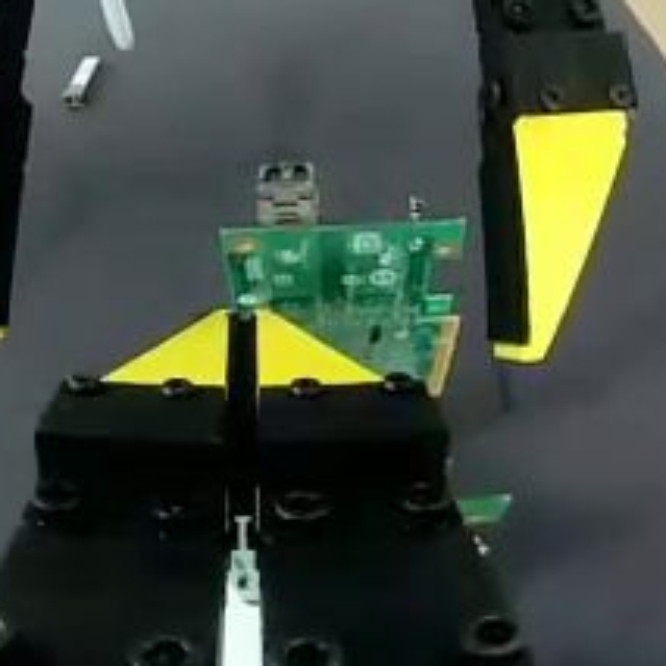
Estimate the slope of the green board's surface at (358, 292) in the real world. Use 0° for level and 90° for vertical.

87 deg.

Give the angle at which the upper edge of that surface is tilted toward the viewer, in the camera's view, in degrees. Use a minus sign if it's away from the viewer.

51

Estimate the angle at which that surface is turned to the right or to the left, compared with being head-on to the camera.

3 deg right.

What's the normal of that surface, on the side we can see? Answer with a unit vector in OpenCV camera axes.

(0.01, 0.81, -0.58)

